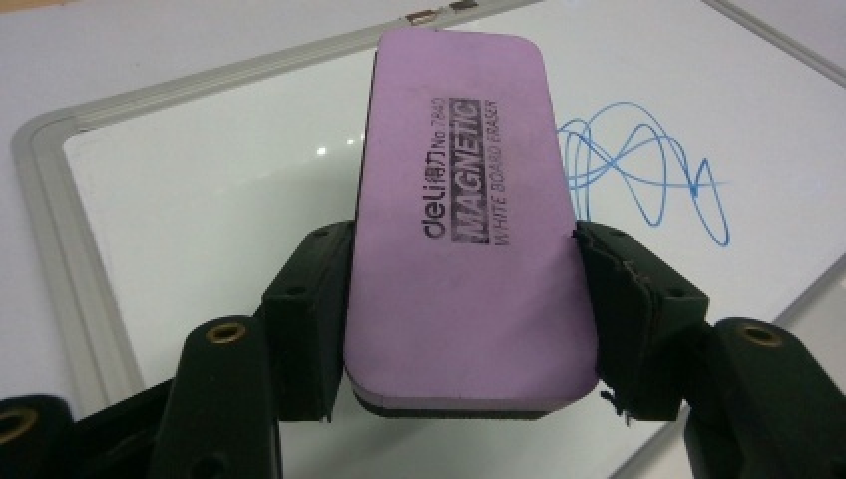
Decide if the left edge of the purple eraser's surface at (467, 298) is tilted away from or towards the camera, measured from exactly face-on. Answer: towards
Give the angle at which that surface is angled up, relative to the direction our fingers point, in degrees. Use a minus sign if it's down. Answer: 41
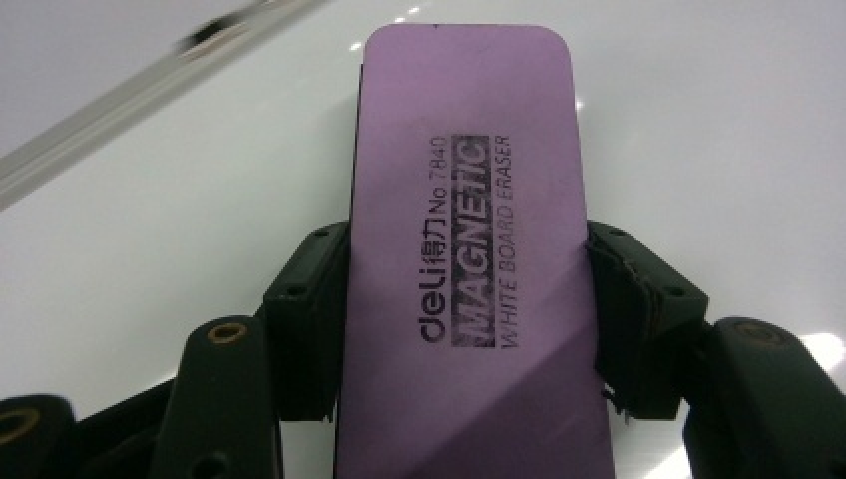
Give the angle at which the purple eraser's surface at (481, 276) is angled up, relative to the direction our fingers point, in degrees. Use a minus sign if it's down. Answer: 36
